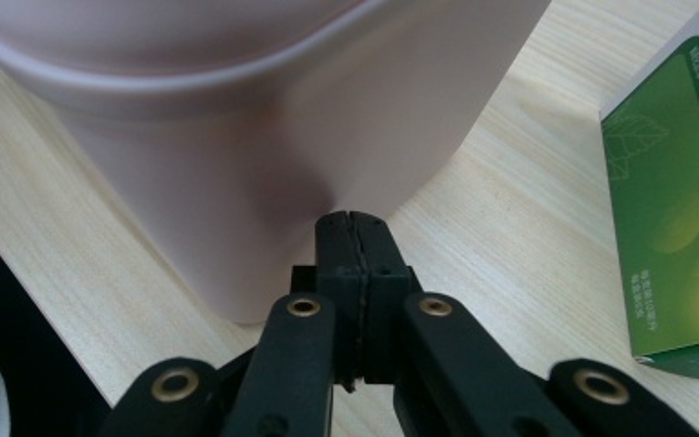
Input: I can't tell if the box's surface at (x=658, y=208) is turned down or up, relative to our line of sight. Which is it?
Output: Up.
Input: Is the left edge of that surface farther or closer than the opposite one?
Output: Farther.
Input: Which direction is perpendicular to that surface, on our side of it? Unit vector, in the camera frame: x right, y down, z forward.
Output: [-0.97, -0.25, -0.01]
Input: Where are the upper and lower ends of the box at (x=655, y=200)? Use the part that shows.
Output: (x=652, y=27) and (x=661, y=370)
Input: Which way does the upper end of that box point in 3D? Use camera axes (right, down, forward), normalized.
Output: [0.23, -0.91, 0.35]
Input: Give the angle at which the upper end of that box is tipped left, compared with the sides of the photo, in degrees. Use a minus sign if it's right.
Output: 1
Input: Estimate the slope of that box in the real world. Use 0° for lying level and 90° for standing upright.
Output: 9°.
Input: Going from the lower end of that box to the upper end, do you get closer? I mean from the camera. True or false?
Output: False.
